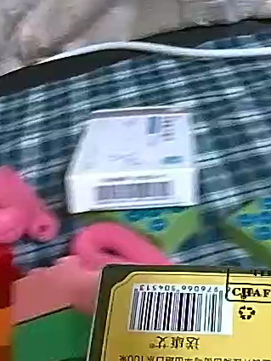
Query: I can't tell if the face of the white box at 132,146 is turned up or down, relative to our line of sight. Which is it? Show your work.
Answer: Normal (right, down, forward): [-0.08, -0.89, -0.45]
Result: up
